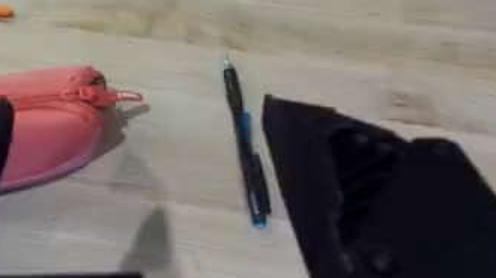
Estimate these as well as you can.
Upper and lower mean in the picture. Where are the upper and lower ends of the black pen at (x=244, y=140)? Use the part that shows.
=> (x=225, y=57) and (x=264, y=226)
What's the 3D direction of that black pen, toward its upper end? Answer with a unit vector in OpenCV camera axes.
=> [-0.21, -0.94, 0.26]
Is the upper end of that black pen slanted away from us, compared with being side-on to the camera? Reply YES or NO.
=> YES
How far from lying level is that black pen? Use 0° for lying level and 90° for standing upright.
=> 0 deg
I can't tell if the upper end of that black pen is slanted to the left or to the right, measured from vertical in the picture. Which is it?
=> To the left
